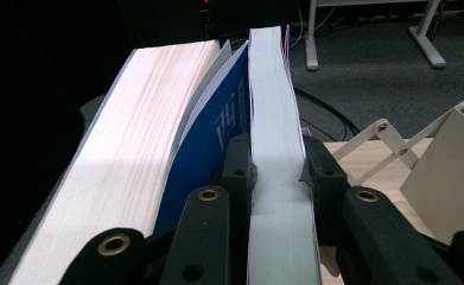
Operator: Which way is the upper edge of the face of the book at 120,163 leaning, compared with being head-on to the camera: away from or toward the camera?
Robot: Away.
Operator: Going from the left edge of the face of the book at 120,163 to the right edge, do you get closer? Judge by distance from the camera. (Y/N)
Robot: Y
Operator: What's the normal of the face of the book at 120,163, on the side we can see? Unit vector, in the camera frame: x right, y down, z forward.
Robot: x=-0.12, y=-0.66, z=-0.74
